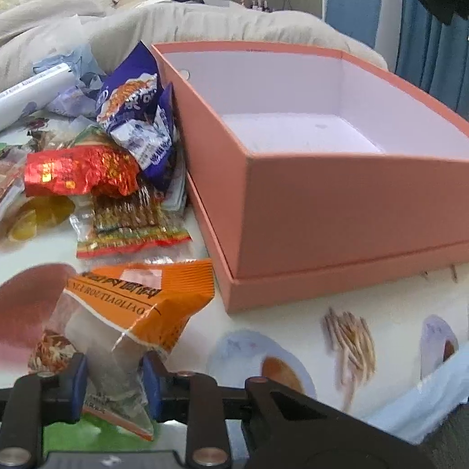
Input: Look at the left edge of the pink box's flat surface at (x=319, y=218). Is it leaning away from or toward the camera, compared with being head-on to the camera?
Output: Toward
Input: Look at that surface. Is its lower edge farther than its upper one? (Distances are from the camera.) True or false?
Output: True
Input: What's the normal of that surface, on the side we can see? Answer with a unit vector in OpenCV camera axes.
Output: x=0.27, y=0.65, z=-0.71
